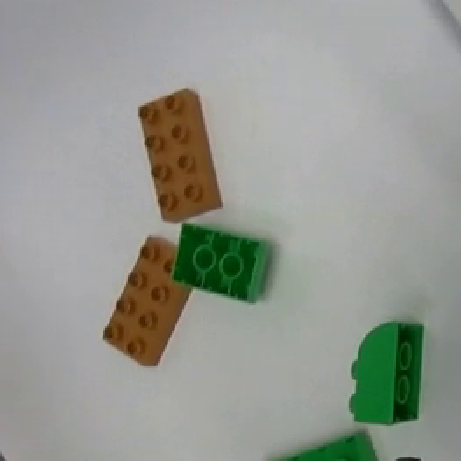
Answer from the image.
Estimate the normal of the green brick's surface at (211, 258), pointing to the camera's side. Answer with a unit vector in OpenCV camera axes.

x=-0.54, y=-0.13, z=-0.83

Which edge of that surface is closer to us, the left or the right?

the right edge

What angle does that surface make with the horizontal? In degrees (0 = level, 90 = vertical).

4°

